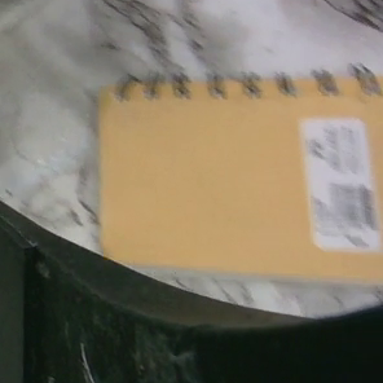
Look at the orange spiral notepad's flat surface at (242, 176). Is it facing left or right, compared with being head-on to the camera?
right
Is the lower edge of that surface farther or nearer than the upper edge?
nearer
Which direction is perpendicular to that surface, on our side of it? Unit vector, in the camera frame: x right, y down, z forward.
[0.16, -0.18, -0.97]
